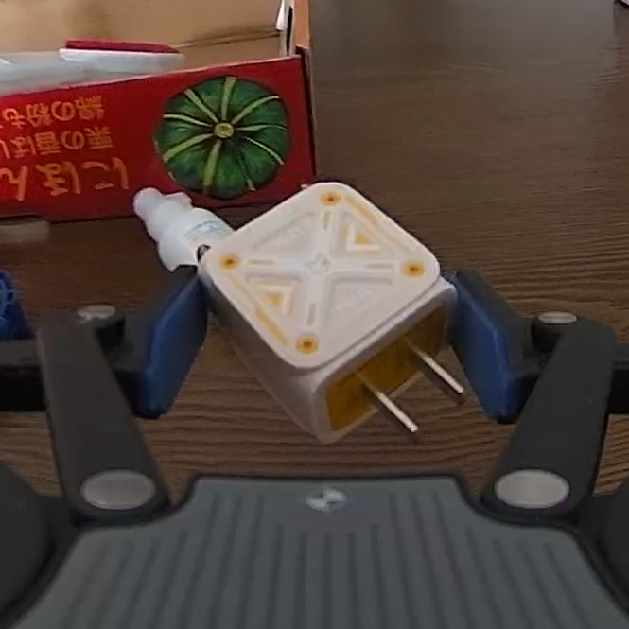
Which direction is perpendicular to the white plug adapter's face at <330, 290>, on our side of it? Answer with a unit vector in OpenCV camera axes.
x=-0.07, y=-0.55, z=-0.83
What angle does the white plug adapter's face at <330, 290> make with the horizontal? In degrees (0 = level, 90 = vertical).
14°
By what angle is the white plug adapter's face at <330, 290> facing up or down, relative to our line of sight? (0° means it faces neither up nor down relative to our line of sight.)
up by 35°
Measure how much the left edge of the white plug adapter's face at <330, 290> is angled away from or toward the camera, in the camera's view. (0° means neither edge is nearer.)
away from the camera by 4°
